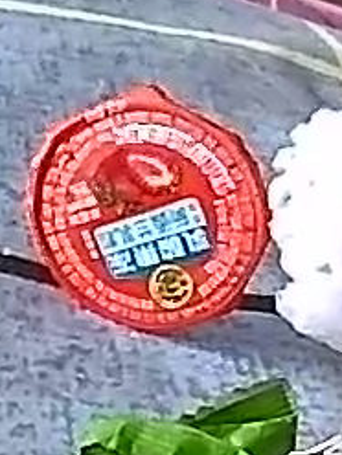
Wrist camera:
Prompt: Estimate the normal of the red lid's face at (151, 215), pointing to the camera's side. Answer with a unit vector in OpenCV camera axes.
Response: [-0.23, 0.13, -0.96]

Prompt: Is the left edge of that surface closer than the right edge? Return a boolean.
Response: false

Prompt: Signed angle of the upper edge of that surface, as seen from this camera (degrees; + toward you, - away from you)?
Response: 7

